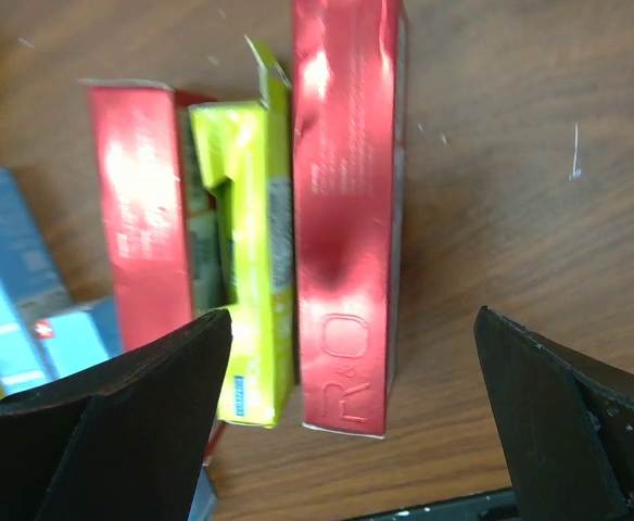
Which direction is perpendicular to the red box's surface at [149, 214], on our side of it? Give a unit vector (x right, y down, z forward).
[-0.23, 0.27, -0.94]
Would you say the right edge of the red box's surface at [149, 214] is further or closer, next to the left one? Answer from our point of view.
Closer.
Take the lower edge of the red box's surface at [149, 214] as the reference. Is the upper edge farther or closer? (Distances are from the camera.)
Closer.
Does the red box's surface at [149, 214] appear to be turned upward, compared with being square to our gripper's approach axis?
Yes.
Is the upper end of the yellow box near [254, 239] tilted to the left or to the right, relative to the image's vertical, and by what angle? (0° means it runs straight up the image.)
Left by 5°.
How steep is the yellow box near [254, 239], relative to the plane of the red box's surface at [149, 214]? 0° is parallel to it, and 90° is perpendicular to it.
1°.
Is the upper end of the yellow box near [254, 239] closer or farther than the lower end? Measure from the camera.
Closer.
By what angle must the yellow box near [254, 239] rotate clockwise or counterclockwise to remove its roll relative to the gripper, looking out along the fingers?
Turn it CW by 1°.
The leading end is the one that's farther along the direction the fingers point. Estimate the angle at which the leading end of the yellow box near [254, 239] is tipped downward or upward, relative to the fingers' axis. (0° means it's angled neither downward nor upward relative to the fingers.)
Up by 56°.
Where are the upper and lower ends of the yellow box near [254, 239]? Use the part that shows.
[238, 40] and [270, 426]
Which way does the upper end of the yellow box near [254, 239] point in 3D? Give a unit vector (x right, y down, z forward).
[-0.04, -0.97, -0.26]
